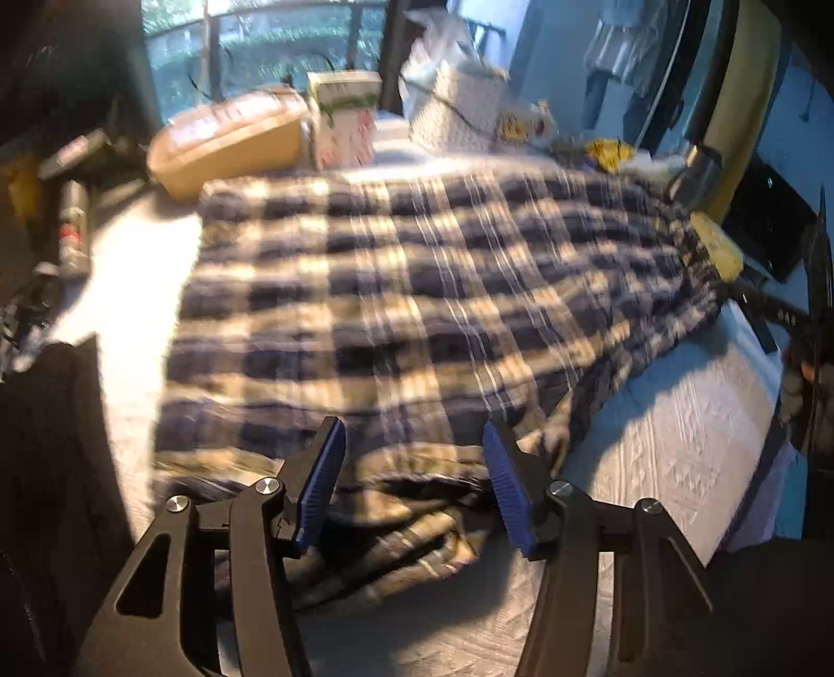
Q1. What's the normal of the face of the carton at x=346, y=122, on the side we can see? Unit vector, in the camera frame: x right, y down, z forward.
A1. [0.47, 0.72, -0.51]

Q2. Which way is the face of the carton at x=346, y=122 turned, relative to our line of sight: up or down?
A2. Down.

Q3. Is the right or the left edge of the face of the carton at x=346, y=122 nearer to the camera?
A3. Left.

